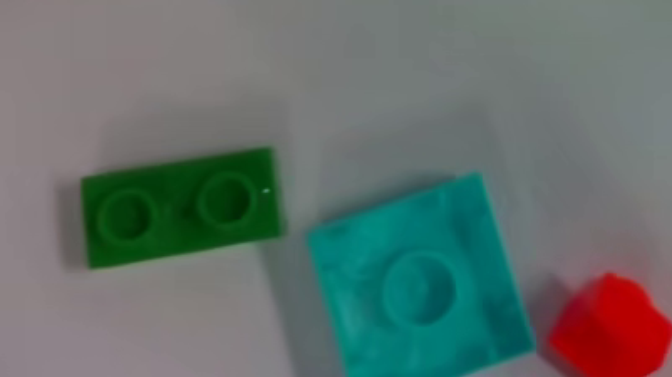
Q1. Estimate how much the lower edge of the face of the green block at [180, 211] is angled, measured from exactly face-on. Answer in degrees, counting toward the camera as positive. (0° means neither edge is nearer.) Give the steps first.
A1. Normal (right, down, forward): [-0.05, 0.02, -1.00]
Result: -2

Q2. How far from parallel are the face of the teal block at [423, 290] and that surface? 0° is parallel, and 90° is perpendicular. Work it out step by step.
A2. Normal (right, down, forward): [-0.08, 0.01, -1.00]
Other normal: [-0.05, 0.02, -1.00]
Result: 2°.

